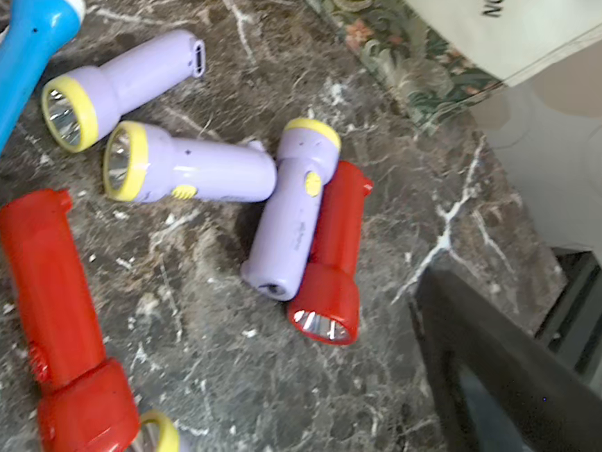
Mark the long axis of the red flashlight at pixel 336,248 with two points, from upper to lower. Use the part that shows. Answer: 350,162 and 322,342
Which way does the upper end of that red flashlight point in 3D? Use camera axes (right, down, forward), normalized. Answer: x=0.23, y=-0.83, z=0.50
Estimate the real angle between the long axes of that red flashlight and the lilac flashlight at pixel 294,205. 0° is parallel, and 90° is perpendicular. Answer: 7°
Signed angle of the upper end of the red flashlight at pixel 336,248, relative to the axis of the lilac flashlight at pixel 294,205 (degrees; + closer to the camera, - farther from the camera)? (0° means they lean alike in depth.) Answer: -7
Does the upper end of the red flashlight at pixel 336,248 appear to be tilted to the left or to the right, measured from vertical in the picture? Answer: right
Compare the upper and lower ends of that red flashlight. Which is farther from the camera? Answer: upper
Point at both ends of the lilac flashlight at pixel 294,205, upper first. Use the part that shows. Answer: 316,120 and 269,296
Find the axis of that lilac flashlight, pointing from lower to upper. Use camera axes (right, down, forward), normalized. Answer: x=0.28, y=-0.88, z=0.39
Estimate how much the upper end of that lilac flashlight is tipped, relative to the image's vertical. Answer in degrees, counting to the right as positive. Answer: 15
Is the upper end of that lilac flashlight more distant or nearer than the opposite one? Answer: more distant
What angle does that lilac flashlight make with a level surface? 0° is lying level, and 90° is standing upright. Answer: 4°
